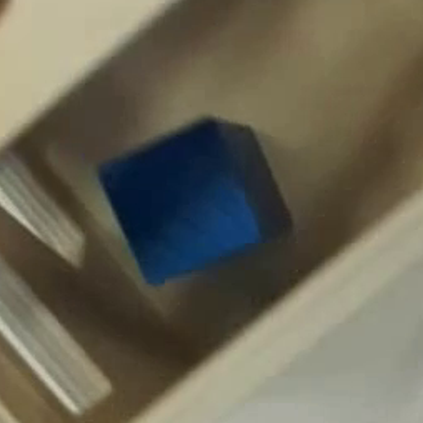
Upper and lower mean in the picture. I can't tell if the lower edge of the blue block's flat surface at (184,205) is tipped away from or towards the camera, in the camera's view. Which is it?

Towards the camera.

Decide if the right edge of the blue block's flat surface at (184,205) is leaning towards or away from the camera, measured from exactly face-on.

Towards the camera.

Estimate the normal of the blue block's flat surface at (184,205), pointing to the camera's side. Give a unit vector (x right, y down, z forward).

x=-0.25, y=-0.18, z=-0.95

